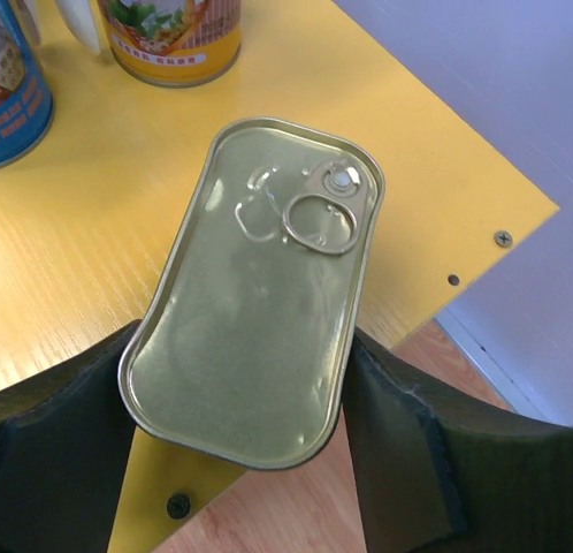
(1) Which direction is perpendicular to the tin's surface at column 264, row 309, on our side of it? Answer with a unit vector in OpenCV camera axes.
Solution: [0.12, -0.38, -0.92]
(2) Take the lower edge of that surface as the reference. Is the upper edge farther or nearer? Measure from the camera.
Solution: farther
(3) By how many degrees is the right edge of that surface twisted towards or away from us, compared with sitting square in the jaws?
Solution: away by 4 deg
